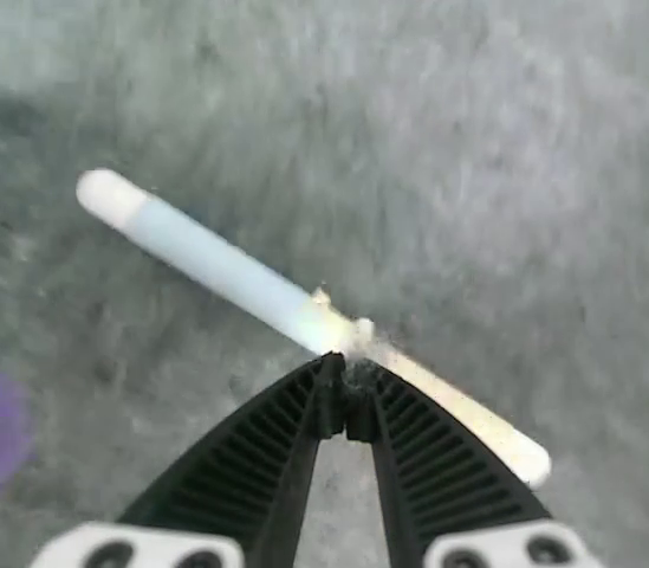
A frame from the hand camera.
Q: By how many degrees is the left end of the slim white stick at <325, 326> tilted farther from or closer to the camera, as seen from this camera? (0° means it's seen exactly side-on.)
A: 4 degrees closer
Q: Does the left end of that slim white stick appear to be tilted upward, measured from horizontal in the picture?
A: Yes
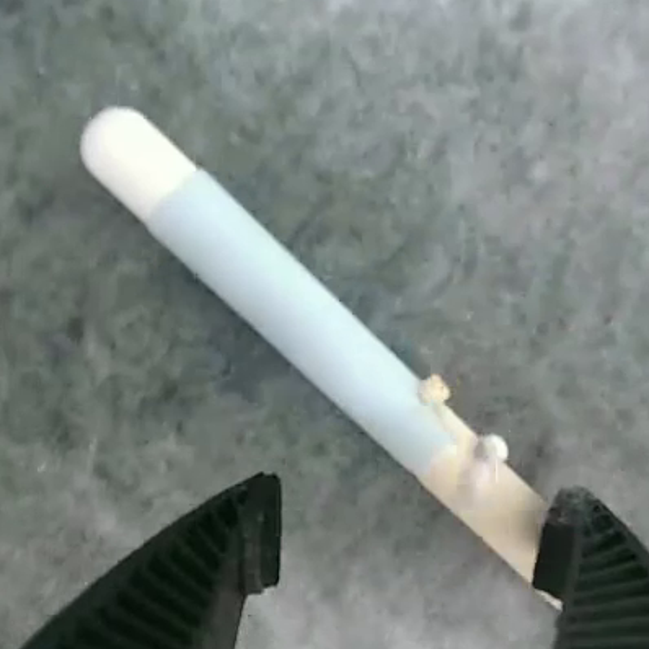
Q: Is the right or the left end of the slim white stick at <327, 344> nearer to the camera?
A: Left
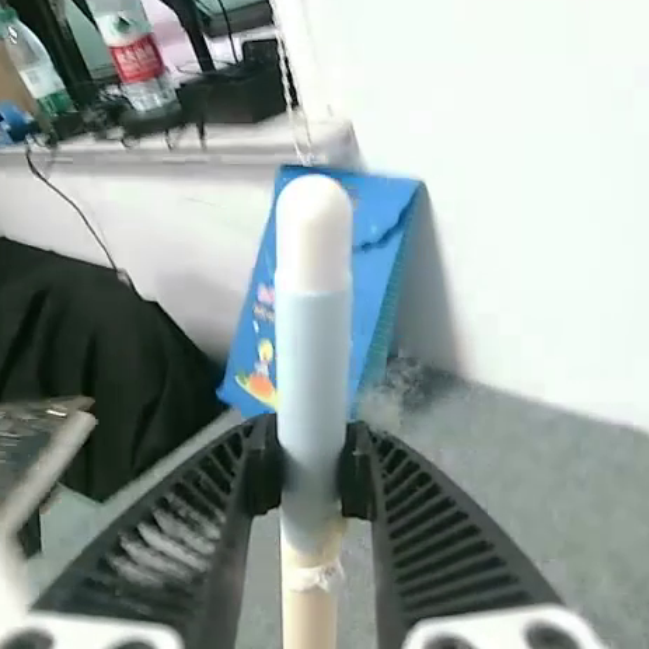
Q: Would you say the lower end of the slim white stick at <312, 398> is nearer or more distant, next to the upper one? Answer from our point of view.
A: More distant
